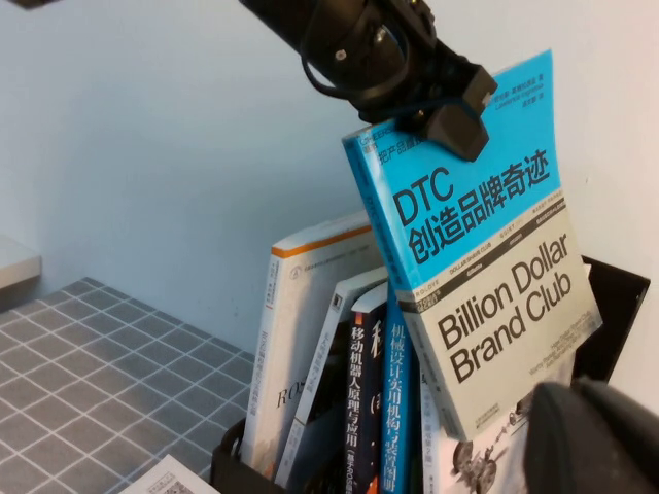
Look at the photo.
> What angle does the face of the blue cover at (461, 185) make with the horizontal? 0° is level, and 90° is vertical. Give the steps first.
Normal (right, down, forward): (0.61, 0.12, -0.79)
Up: (0.21, -0.90, -0.38)
Result: 71°
